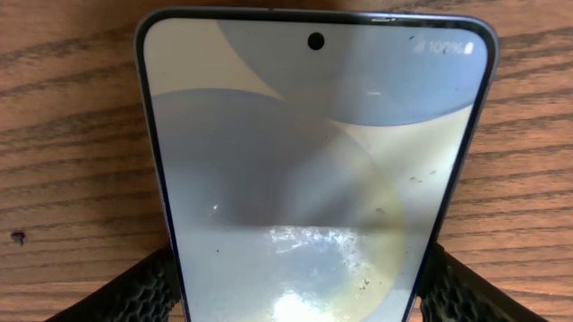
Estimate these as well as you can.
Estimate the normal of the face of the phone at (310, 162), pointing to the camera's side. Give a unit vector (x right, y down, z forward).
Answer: x=-0.02, y=0.47, z=-0.88
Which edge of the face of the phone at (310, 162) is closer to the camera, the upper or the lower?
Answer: The upper edge.
